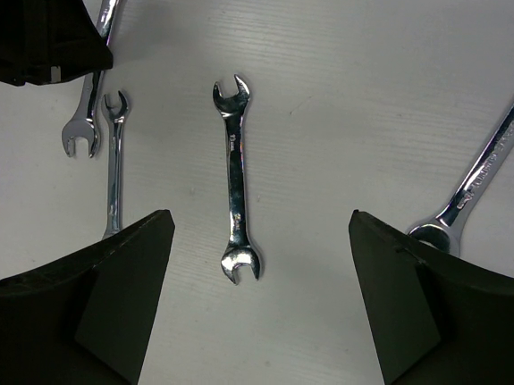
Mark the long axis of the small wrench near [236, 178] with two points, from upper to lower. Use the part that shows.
[230, 75] and [241, 283]

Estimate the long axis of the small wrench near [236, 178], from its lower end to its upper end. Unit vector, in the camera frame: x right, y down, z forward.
(-0.05, -0.99, -0.12)

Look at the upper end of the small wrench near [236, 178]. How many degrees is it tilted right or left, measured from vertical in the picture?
3° left

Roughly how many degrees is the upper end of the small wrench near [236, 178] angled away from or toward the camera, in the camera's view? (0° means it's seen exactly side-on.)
5° toward

